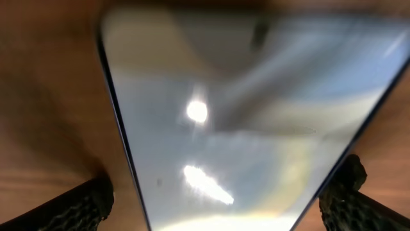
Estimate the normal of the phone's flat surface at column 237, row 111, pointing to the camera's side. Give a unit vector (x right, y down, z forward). (-0.02, 0.60, -0.80)
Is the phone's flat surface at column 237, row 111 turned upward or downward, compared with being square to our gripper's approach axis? Down
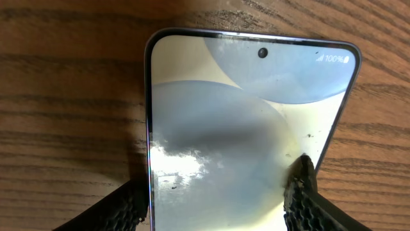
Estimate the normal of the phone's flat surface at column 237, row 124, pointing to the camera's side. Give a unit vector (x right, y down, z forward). (0.13, 0.41, -0.90)
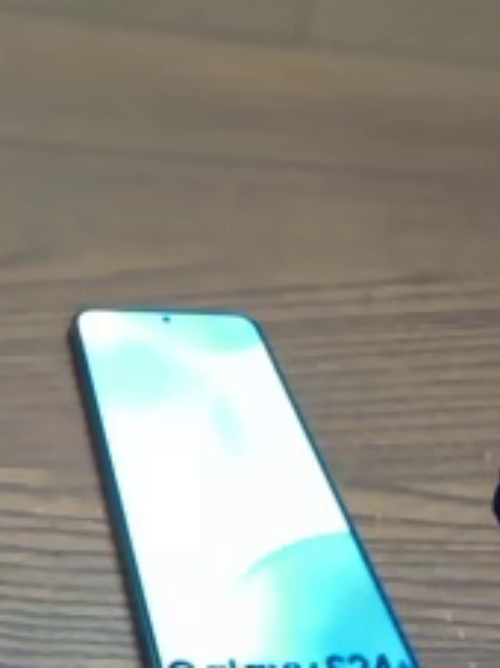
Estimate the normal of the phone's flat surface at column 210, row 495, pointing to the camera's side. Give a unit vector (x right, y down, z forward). (0.27, -0.75, -0.61)
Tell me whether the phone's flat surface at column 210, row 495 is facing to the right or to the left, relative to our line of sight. Right
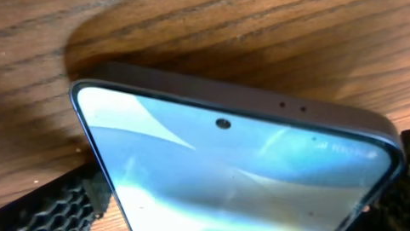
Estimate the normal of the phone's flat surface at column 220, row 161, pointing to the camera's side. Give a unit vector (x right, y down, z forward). (-0.16, 0.71, -0.68)
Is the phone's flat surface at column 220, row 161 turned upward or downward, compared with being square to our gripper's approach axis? Down
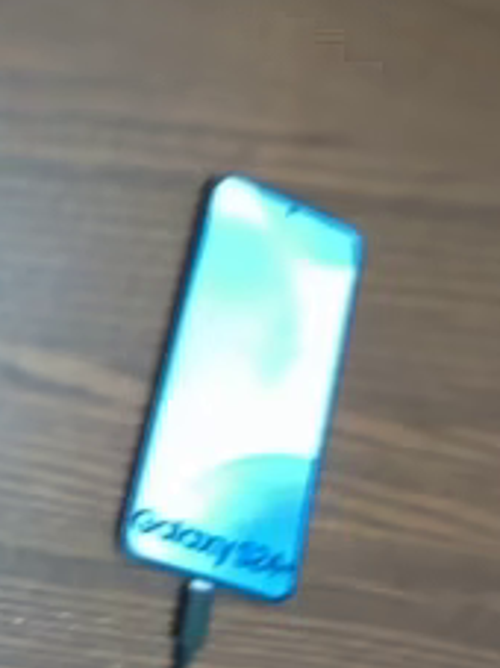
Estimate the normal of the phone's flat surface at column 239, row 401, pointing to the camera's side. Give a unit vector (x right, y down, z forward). (0.52, -0.11, -0.85)
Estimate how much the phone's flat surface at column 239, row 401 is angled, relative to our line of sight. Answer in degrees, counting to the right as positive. 31
